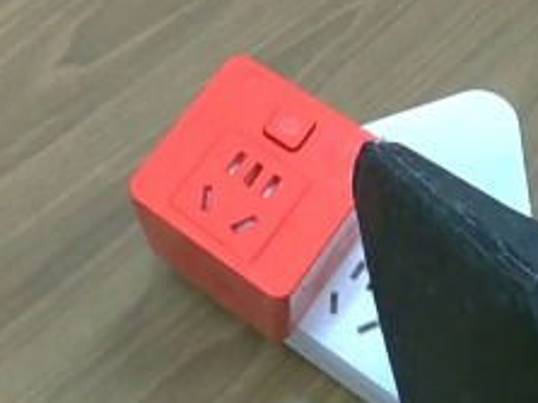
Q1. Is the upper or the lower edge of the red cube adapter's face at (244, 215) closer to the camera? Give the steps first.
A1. Normal (right, down, forward): x=-0.14, y=-0.26, z=-0.96
Result: the lower edge

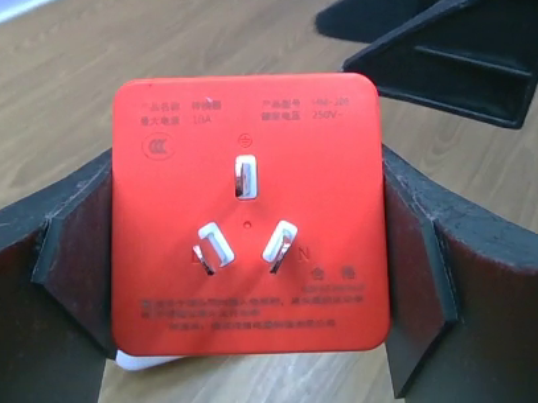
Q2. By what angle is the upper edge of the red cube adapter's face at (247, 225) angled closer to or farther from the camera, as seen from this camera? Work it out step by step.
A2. Normal (right, down, forward): x=-0.03, y=0.03, z=-1.00
Result: 4° closer to the camera

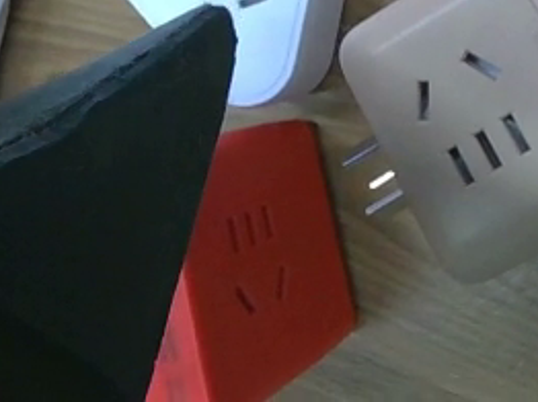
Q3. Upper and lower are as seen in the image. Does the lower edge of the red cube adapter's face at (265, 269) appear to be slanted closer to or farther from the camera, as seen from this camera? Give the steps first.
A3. Normal (right, down, forward): x=0.79, y=-0.17, z=-0.59
Result: closer to the camera

